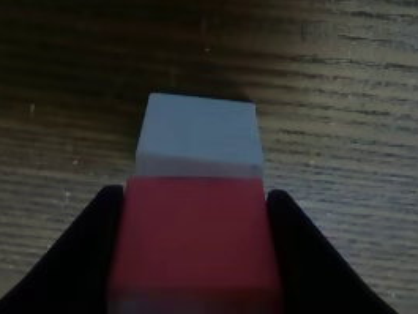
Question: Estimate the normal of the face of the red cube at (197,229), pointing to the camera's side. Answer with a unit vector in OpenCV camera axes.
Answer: x=0.07, y=-0.83, z=-0.56

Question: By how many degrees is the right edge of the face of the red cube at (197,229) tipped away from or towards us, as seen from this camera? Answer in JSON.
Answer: {"direction": "away", "degrees": 6}

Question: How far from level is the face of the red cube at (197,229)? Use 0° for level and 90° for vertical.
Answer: 88°.

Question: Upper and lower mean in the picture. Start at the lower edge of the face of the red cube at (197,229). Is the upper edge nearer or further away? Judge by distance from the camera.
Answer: Further away.

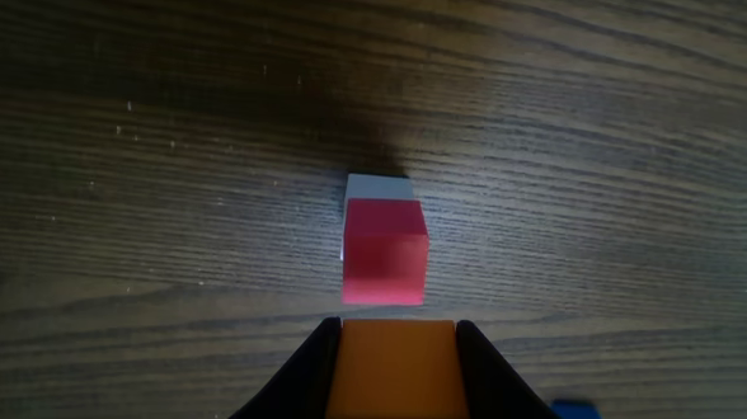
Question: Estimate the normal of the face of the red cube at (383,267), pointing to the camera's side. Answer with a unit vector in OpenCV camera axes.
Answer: x=0.02, y=0.34, z=-0.94

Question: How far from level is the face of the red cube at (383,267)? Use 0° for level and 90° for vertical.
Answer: 4°.

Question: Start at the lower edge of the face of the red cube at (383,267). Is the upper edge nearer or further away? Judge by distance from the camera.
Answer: Nearer.

